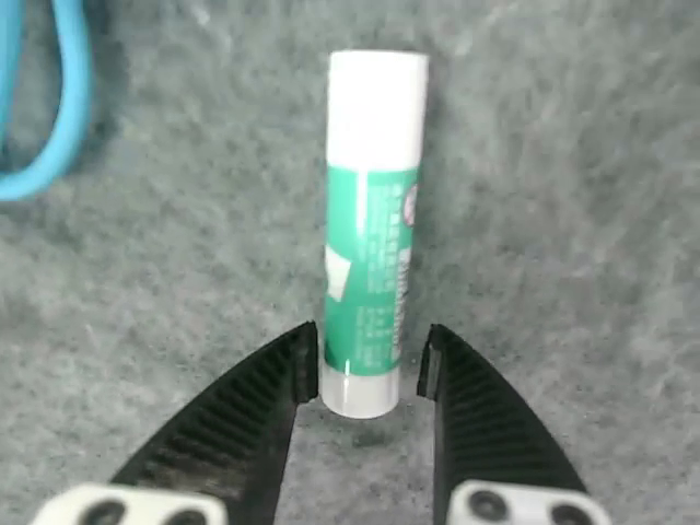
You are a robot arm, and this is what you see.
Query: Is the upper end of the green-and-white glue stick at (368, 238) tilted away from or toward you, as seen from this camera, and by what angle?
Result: 19° toward me.
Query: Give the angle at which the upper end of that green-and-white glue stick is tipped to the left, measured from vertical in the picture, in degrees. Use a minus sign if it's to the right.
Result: -2
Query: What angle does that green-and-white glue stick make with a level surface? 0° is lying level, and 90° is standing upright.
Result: 2°.
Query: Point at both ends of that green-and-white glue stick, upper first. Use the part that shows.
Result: (376, 50) and (362, 418)
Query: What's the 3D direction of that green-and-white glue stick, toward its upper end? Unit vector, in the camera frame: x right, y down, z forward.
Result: x=0.02, y=-0.94, z=-0.33
